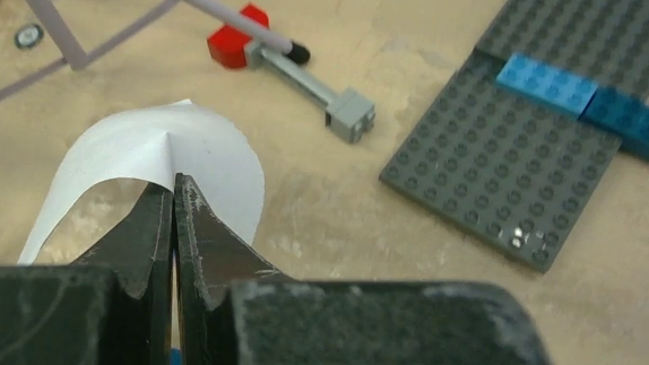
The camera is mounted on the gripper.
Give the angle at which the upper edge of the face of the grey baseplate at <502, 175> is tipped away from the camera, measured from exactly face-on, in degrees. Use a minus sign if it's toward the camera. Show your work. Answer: Normal (right, down, forward): (0.00, -0.41, -0.91)
Result: 27
